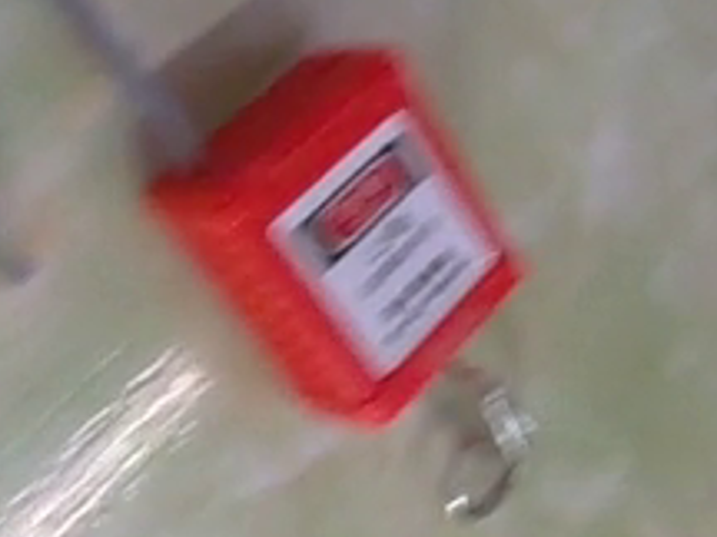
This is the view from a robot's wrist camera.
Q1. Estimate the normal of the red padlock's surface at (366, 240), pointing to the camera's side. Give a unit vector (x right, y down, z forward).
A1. x=0.57, y=0.05, z=-0.82

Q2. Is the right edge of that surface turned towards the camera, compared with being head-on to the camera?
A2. No

